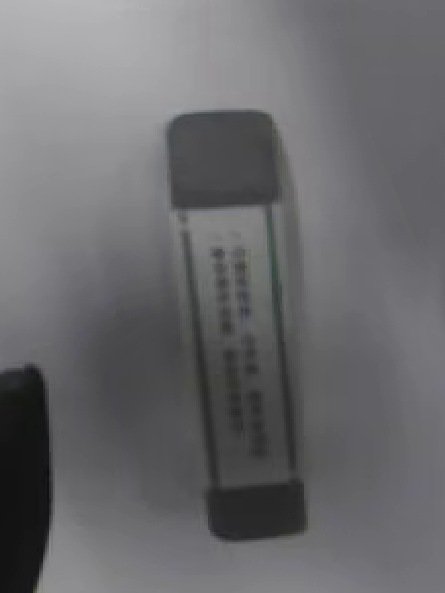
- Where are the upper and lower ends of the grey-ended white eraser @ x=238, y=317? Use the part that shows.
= x=218, y=111 and x=259, y=538
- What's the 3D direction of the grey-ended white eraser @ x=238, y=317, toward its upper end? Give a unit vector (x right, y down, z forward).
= [-0.10, -0.91, -0.39]
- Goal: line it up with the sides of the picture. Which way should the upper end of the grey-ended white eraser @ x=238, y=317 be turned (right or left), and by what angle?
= turn it right by 6°
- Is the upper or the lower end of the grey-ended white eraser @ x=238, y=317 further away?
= lower
